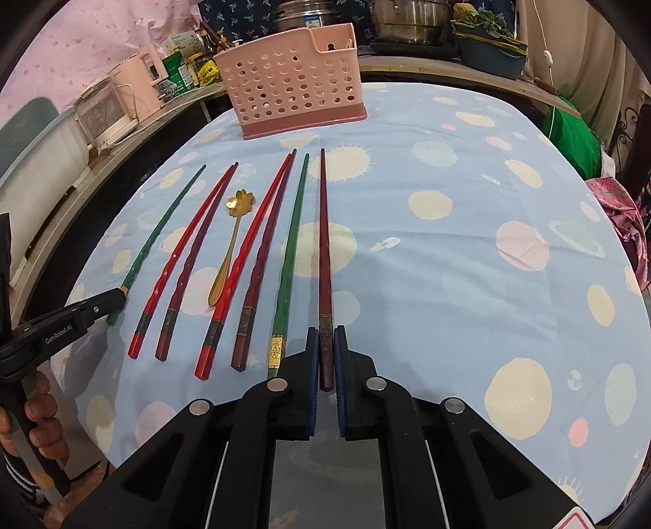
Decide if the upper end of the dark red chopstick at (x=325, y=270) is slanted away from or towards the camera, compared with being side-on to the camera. Away
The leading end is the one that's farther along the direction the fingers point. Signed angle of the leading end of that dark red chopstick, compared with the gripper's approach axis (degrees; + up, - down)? 38
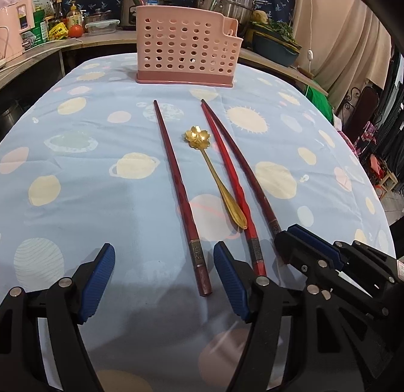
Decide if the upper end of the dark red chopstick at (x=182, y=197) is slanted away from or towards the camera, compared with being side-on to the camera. Away
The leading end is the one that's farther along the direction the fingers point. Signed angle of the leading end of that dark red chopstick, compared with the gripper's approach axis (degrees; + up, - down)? 41
